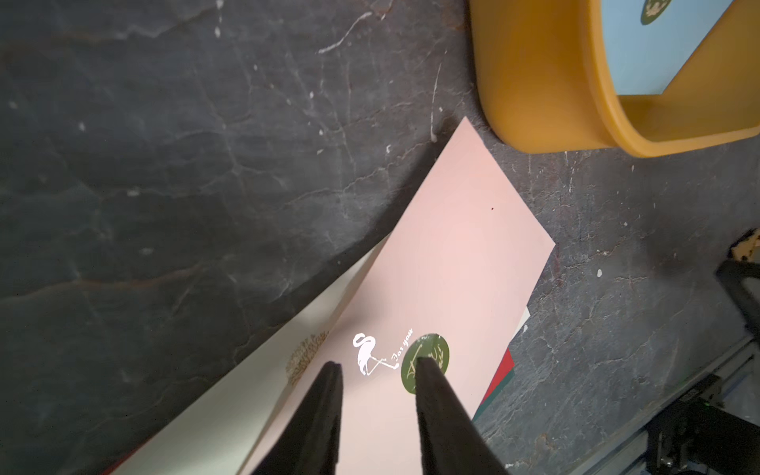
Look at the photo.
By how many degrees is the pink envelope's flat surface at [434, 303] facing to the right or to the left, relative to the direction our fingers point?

29° right.

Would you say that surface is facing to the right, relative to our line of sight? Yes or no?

Yes.

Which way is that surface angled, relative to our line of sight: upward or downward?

Down.

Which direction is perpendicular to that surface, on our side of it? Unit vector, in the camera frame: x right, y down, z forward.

[0.45, 0.08, -0.89]

